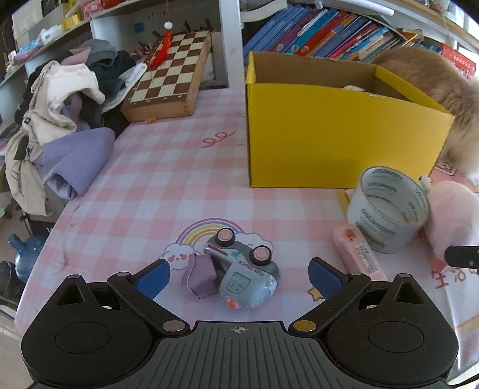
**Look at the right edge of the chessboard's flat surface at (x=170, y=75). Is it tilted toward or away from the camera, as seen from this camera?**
Toward the camera.

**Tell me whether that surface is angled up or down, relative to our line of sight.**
Up.

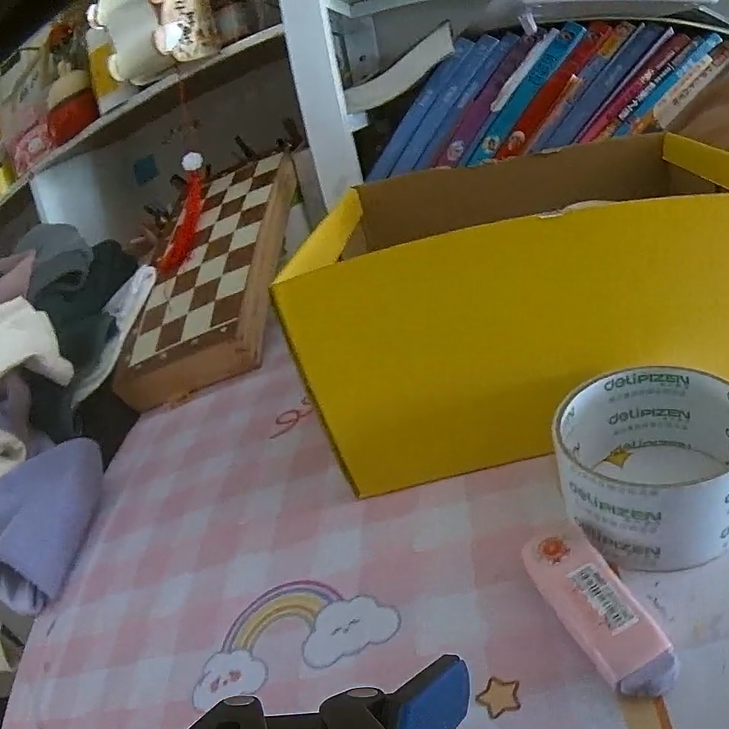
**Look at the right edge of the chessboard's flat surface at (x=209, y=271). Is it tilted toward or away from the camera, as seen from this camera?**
Toward the camera.

